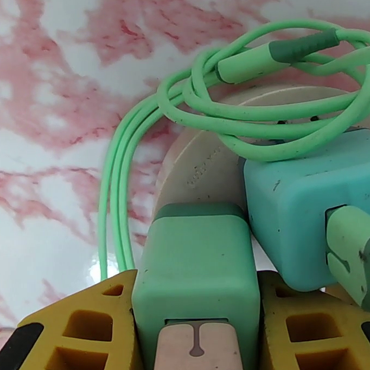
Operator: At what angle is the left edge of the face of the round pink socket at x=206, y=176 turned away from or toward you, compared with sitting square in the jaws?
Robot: 10 deg away.
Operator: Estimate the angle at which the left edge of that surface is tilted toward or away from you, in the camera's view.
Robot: 6 deg away.
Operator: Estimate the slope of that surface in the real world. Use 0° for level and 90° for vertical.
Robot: 3 deg.
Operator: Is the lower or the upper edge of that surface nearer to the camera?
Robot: Upper.
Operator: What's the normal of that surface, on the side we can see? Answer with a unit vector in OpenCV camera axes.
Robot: [-0.16, 0.30, -0.94]
